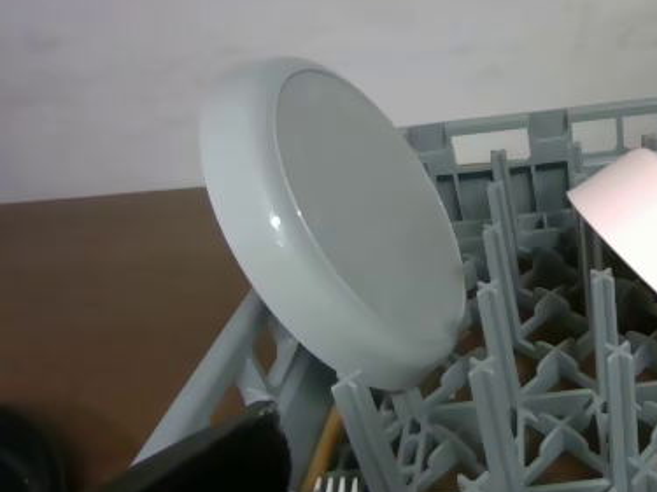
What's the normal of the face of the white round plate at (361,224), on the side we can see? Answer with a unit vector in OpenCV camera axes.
(0.77, -0.34, -0.53)
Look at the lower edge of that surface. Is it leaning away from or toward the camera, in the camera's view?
toward the camera
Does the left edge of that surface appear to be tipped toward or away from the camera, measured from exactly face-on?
toward the camera
